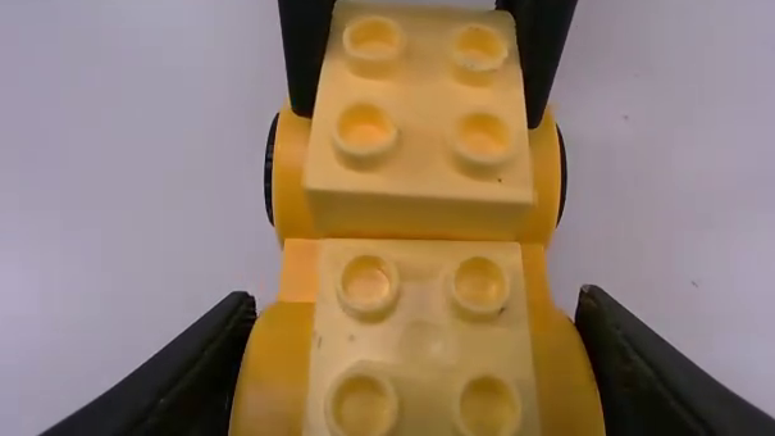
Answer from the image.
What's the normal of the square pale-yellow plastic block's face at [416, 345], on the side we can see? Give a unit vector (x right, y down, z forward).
(0.01, -0.38, -0.92)
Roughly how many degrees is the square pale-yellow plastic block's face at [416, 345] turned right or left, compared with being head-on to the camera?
right by 3 deg
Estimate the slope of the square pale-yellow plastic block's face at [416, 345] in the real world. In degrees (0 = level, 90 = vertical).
3 deg
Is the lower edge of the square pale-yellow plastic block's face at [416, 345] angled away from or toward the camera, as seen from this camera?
toward the camera
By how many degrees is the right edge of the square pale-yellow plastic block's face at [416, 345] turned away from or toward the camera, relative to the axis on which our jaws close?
away from the camera by 4 deg
